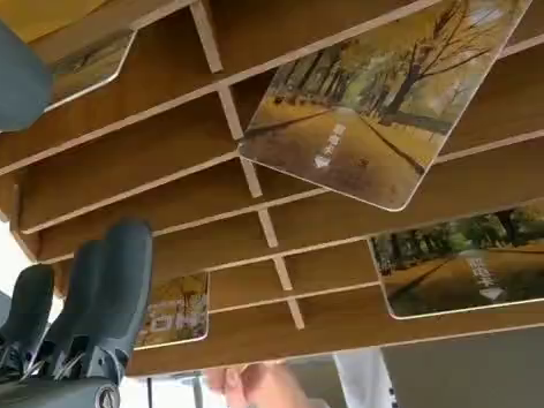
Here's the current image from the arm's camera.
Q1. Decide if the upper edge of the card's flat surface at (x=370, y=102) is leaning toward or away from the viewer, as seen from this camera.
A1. Away from the viewer

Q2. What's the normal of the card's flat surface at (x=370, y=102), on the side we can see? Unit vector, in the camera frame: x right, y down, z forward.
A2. x=-0.19, y=-0.24, z=-0.95

